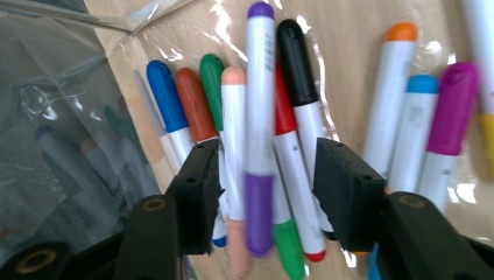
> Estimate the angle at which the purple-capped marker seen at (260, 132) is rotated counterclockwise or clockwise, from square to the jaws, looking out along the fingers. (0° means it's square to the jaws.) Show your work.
Ends: upper (263, 2); lower (257, 257)
Axis, lower to upper (right, down, forward): x=0.01, y=-0.99, z=-0.12
Fingers: x=-0.01, y=-0.29, z=0.96
Result: 0°.
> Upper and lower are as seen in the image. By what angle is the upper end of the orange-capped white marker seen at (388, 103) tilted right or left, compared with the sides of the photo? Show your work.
Ends: upper (406, 22); lower (372, 175)
Result: Right by 13°.
